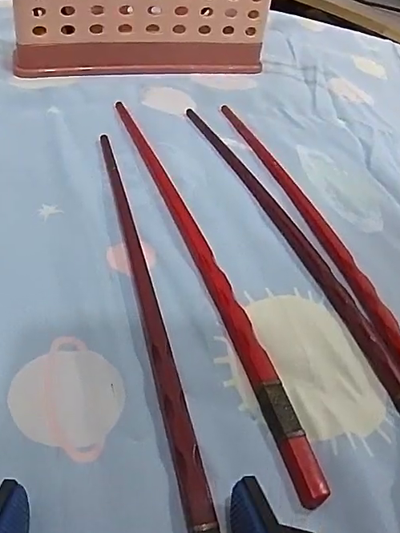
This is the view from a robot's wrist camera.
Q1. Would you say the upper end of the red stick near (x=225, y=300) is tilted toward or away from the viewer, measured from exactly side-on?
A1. away

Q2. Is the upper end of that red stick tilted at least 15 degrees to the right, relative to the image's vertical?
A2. no

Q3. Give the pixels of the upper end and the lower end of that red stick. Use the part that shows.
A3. (x=117, y=103) and (x=319, y=505)

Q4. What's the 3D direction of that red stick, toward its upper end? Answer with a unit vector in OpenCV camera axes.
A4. x=-0.33, y=-0.67, z=0.67

